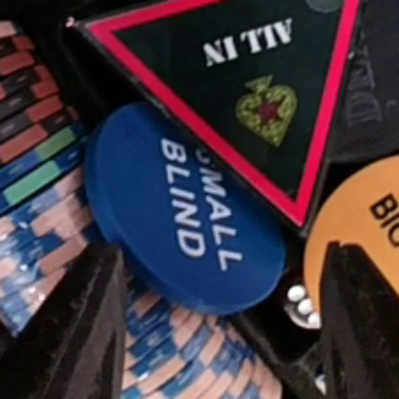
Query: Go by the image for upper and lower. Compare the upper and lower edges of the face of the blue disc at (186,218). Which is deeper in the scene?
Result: upper
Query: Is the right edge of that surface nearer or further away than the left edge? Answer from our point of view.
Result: further away
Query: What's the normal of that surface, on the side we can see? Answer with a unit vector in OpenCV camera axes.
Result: [0.51, -0.29, -0.81]
